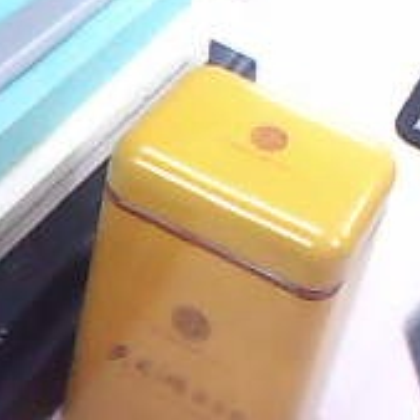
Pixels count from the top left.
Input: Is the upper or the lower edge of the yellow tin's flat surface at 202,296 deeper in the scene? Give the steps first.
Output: Normal (right, down, forward): (-0.46, 0.56, -0.69)
Result: Lower.
